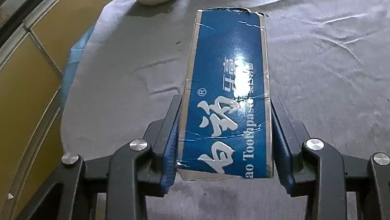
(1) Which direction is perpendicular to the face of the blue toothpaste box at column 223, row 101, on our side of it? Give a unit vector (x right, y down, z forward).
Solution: x=-0.13, y=-0.37, z=-0.92
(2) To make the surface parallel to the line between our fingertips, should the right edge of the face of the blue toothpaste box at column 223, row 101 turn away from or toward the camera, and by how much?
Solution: Turn it 2 deg away from the camera
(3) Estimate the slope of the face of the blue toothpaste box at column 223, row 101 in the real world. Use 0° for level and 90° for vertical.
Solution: 12 deg
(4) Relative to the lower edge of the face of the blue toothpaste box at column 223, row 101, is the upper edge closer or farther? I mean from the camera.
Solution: Farther
